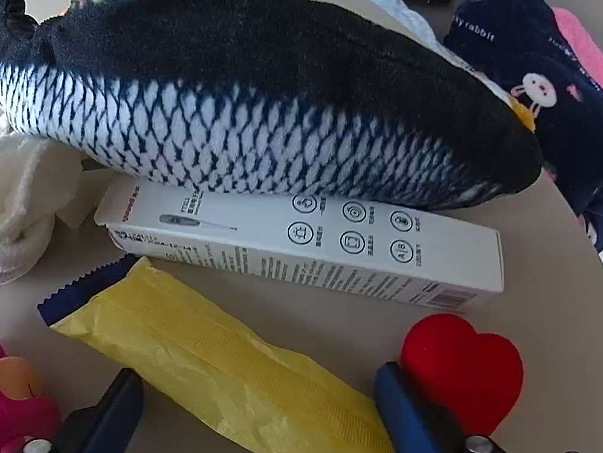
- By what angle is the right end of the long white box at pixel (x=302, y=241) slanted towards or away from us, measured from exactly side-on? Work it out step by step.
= Ends: right (x=506, y=278); left (x=95, y=213)
Axis, left to right (right, down, forward): x=0.99, y=0.15, z=0.05
Result: away from us by 4°
